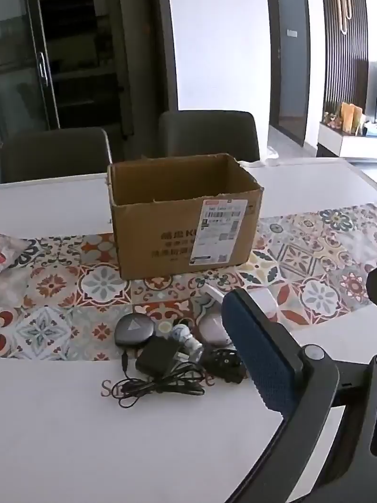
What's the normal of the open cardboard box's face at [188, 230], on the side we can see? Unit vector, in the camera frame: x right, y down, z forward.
(0.26, 0.64, -0.72)

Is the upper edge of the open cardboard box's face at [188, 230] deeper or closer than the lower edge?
Closer

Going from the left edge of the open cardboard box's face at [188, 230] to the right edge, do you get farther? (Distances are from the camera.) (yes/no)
Yes

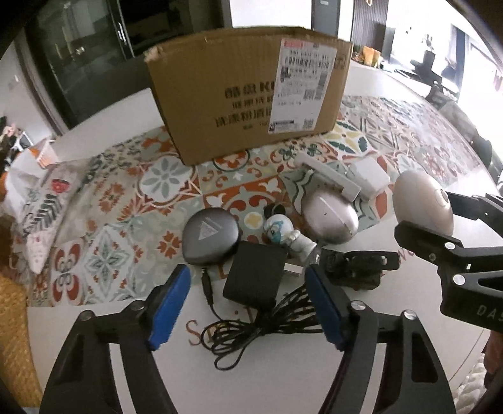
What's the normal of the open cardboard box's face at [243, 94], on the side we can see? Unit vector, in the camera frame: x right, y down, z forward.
(0.36, 0.78, -0.51)

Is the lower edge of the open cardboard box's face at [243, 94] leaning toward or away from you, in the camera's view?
Away

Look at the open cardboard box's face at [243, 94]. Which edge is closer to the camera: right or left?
Left

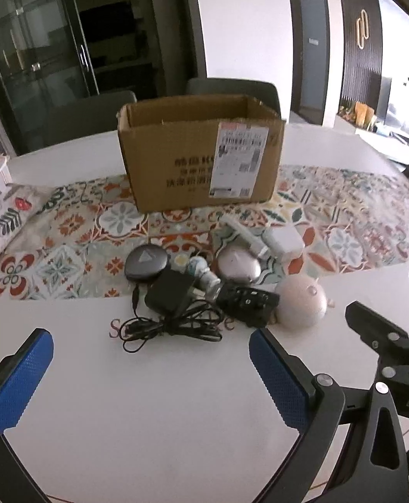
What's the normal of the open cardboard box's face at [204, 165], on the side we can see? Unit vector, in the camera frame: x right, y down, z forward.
(0.19, 0.76, -0.62)

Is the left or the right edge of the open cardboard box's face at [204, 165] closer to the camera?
Left

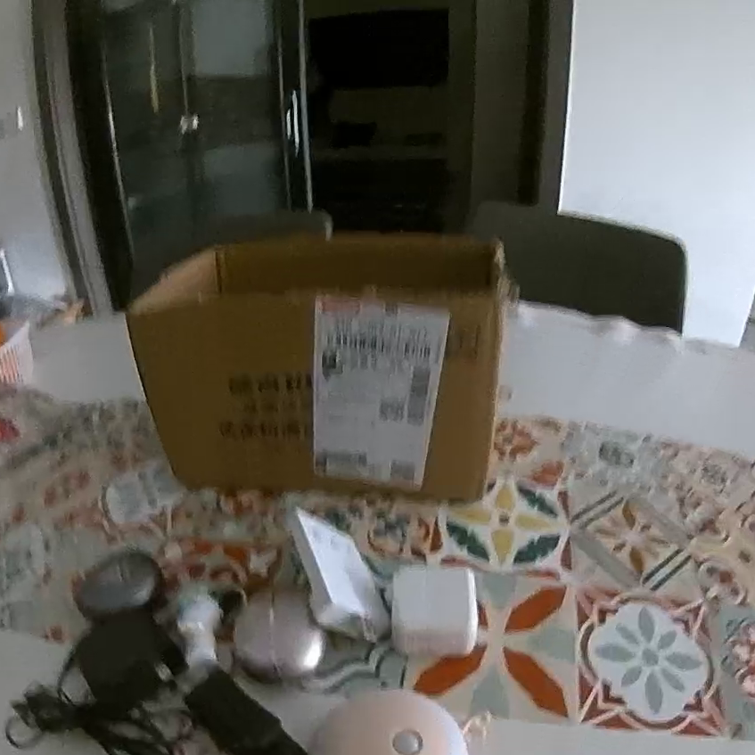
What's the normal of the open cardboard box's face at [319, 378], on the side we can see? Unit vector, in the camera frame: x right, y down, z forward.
(-0.15, 0.46, -0.87)

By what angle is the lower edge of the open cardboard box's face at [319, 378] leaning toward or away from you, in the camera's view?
29 degrees away

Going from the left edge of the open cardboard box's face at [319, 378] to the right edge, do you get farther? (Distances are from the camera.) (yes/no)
No

